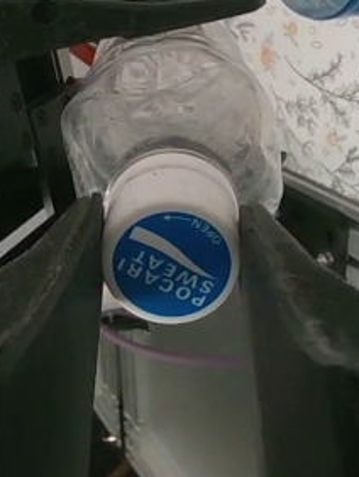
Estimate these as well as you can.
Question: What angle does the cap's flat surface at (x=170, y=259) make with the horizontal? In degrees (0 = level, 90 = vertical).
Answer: 60 degrees

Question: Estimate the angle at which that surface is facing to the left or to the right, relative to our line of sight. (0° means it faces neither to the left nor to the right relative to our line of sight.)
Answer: 1 degree left

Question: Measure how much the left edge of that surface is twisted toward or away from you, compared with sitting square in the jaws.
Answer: 0 degrees

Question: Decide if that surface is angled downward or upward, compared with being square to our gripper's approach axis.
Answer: up

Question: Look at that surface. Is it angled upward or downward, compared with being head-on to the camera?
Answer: down

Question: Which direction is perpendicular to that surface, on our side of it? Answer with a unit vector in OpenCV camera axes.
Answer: x=-0.01, y=0.43, z=-0.90

